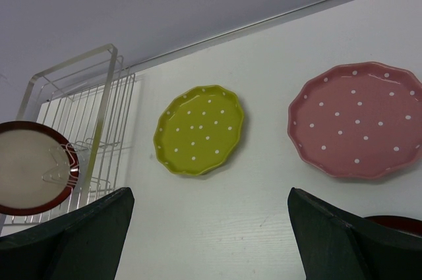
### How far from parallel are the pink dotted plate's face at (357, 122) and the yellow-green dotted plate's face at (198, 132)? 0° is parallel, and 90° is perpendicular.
1 deg

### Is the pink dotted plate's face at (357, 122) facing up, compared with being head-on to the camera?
Yep

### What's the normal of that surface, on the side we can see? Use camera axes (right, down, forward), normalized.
[-0.42, -0.41, -0.81]

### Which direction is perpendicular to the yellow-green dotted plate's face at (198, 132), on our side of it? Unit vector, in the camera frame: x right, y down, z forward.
[-0.41, -0.40, -0.82]

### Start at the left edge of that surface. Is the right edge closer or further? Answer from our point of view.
Closer

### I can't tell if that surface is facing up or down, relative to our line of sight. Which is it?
Up

